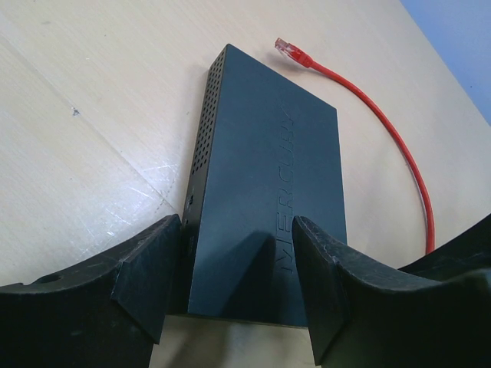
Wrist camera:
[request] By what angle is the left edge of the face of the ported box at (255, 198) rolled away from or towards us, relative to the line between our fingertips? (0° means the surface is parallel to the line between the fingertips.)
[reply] 32 degrees towards us
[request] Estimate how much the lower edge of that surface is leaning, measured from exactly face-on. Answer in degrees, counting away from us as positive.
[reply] -22
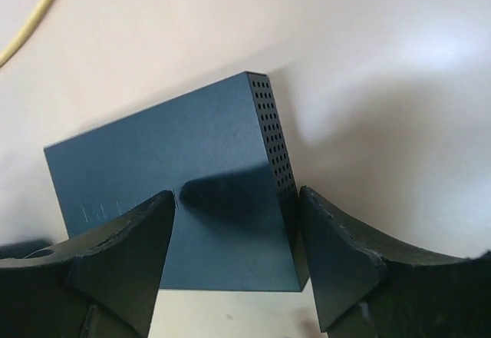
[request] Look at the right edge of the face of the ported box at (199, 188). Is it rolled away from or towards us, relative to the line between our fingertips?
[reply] Towards us
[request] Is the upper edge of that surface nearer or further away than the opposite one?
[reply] Nearer
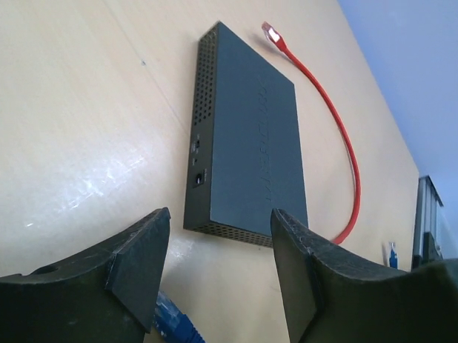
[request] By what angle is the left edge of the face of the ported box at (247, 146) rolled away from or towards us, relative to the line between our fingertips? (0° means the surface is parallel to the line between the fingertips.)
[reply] 44 degrees towards us
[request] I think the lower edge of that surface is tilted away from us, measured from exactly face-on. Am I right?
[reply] No
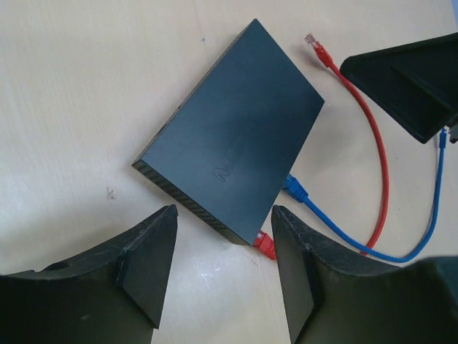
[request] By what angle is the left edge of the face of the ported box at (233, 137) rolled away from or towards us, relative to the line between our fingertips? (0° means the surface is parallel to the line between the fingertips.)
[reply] 33 degrees towards us
